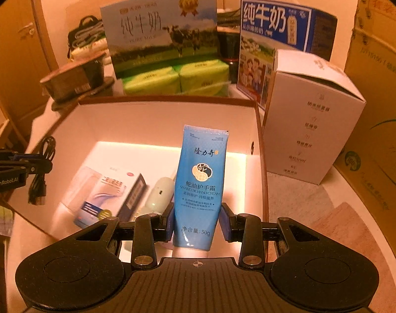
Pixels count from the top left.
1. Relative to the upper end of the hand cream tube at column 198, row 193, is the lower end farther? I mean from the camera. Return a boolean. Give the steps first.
Ends: lower column 193, row 259; upper column 203, row 126
Axis, upper to lower (right, down, forward): x=-0.07, y=0.90, z=-0.43
Result: False
